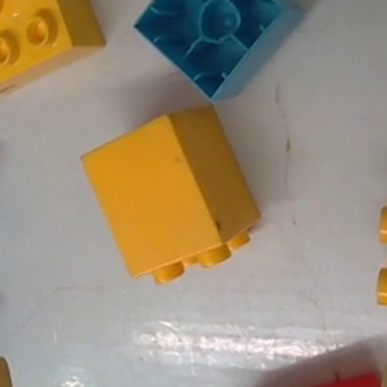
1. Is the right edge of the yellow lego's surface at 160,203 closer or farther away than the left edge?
Closer
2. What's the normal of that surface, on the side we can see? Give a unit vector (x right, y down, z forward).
x=-0.41, y=0.21, z=-0.89
